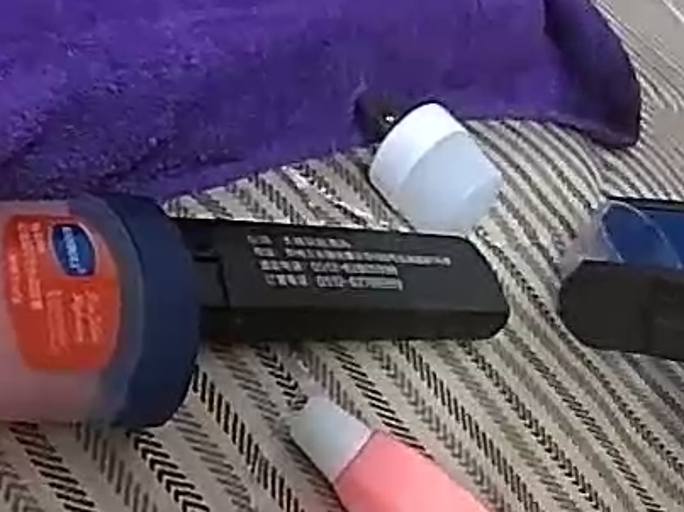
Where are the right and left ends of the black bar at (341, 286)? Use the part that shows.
(512, 300) and (168, 274)
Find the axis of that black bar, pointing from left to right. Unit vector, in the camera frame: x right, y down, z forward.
[0.81, 0.06, 0.58]
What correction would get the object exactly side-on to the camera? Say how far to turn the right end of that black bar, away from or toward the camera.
turn it 37 degrees toward the camera
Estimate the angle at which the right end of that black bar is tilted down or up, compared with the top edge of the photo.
4 degrees down
